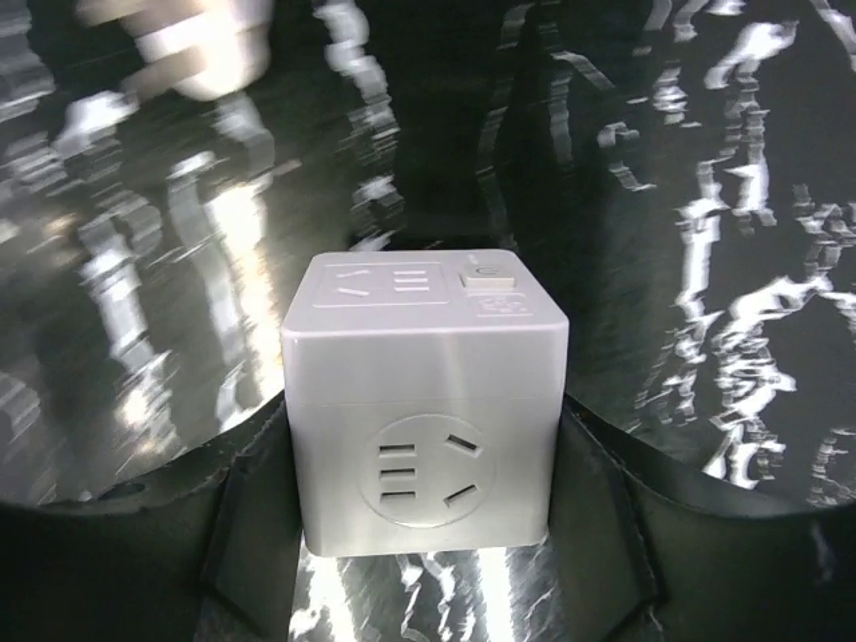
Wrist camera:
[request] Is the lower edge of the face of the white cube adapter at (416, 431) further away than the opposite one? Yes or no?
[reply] Yes
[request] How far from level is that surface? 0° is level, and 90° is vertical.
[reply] 5 deg
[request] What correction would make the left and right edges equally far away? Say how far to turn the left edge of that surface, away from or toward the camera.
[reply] Turn it away from the camera by 2 deg
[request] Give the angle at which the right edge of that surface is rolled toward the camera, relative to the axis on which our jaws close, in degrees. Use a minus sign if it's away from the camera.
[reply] -4
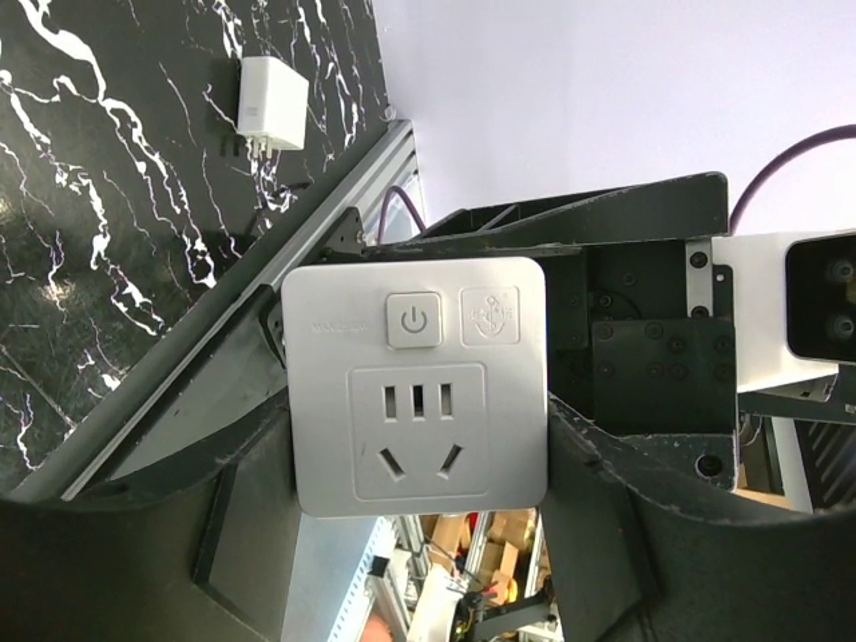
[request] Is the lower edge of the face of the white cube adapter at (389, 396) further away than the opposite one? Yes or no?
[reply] Yes
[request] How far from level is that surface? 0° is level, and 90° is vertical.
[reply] 69 deg
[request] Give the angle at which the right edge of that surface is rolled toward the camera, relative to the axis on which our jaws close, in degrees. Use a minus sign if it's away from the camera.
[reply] -2
